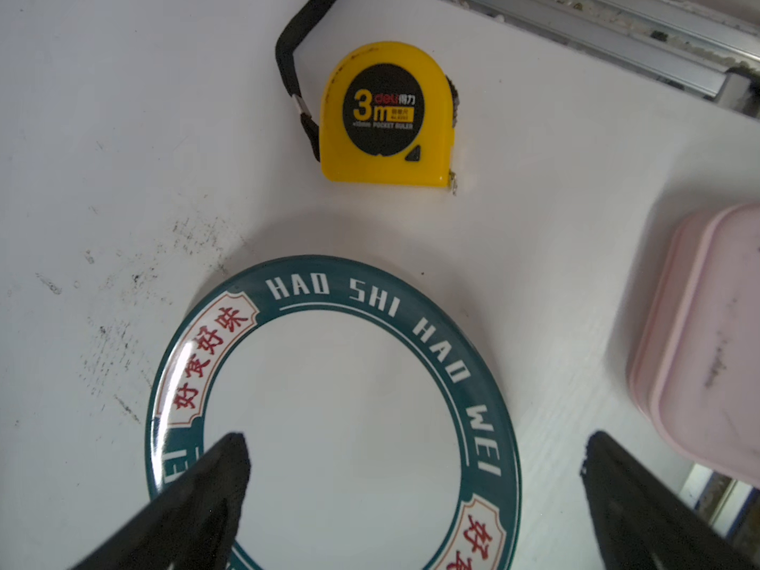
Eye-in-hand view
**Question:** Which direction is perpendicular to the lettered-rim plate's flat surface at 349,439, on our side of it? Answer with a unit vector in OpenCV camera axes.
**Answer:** (-0.28, 0.10, -0.96)

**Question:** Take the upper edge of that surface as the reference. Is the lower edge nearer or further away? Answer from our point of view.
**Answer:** further away

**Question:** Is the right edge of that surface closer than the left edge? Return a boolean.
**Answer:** true

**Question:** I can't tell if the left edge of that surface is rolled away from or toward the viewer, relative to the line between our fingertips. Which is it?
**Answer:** away from the viewer

